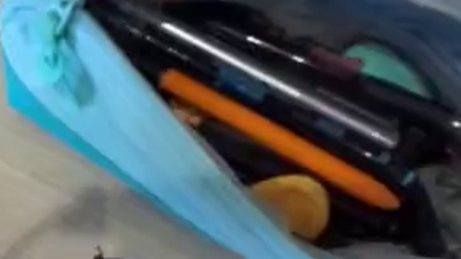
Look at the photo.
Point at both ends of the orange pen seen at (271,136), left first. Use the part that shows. (161,74) and (399,207)
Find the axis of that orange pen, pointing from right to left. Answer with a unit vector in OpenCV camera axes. [-0.83, -0.52, -0.17]
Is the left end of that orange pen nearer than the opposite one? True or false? true
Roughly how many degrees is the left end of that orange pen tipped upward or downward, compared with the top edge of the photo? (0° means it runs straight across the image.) 29° up
